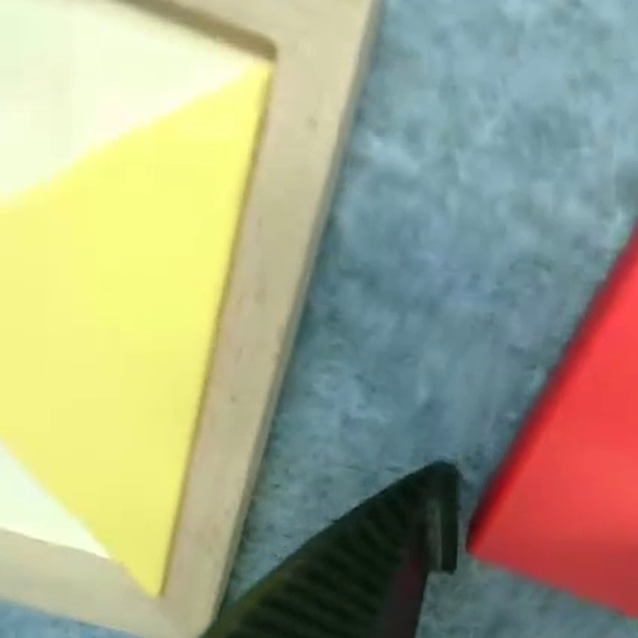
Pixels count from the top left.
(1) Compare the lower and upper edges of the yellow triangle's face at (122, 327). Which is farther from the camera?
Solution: lower
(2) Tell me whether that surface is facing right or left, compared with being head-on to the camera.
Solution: left
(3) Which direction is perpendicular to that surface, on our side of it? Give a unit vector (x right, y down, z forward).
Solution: (-0.26, 0.40, -0.88)
